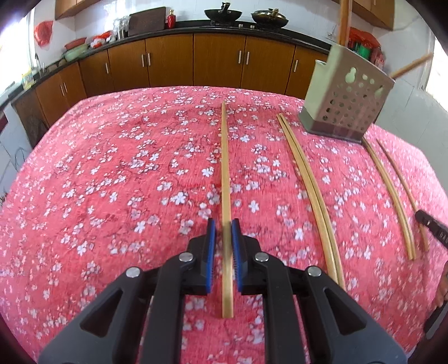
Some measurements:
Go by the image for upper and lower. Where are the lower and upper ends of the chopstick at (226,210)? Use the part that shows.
(228,318) and (223,102)

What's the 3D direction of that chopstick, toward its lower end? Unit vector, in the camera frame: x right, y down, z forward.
x=0.01, y=0.78, z=-0.63

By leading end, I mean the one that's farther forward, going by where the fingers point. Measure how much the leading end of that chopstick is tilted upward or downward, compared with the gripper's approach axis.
36° up

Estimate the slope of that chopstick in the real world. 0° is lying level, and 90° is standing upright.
0°

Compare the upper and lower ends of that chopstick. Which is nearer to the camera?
lower

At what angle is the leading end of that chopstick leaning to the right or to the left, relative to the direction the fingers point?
0°

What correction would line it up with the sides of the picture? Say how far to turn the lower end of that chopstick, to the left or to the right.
turn it 1° left

